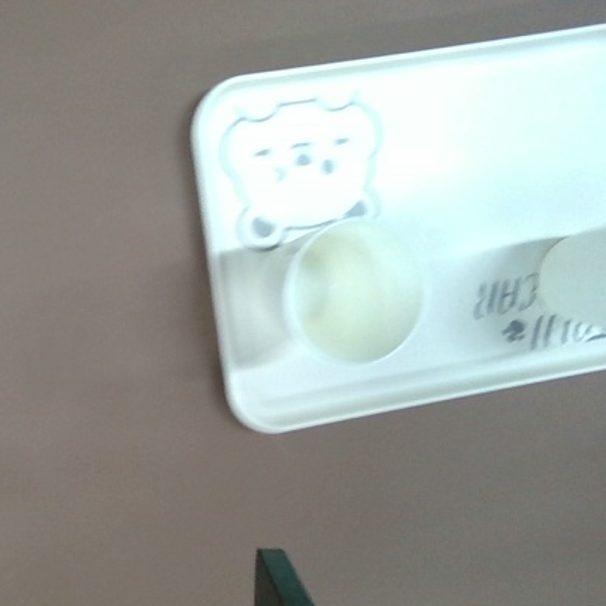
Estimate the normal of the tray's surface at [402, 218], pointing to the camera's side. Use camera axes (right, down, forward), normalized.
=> x=0.38, y=0.06, z=-0.92
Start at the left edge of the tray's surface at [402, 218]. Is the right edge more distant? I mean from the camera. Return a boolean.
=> True
